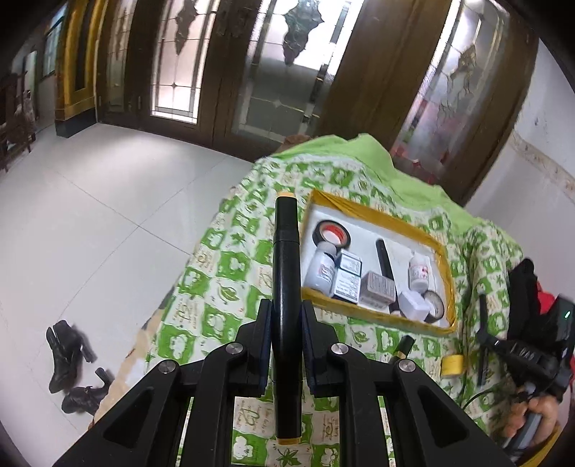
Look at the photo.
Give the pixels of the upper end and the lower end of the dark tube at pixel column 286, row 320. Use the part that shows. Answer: column 286, row 193 and column 285, row 444
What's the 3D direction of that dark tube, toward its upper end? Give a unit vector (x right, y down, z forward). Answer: x=0.00, y=-0.86, z=0.50
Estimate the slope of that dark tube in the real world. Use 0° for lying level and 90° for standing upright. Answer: 14 degrees
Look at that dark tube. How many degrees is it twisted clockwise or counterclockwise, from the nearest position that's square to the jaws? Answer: CW by 1 degree
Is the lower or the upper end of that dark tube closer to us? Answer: lower
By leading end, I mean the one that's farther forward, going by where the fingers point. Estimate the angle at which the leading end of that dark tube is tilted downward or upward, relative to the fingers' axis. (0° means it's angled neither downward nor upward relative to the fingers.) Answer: up by 48 degrees
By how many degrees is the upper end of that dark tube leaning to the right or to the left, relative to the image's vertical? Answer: 0 degrees
